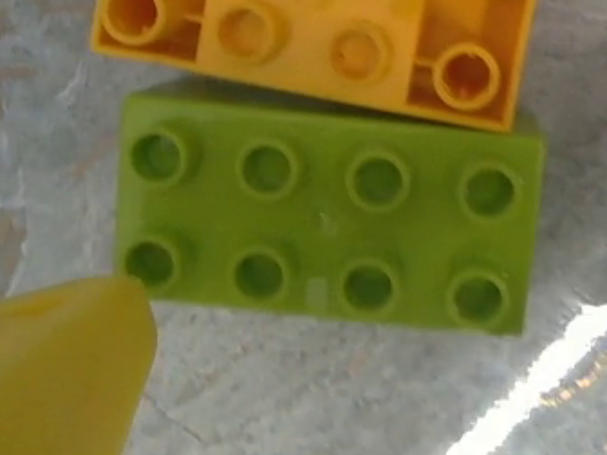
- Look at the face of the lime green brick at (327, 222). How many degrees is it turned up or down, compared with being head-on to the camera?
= 20° down.
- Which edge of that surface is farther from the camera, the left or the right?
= Left.
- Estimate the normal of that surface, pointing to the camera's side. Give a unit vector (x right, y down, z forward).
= x=-0.26, y=0.34, z=-0.91
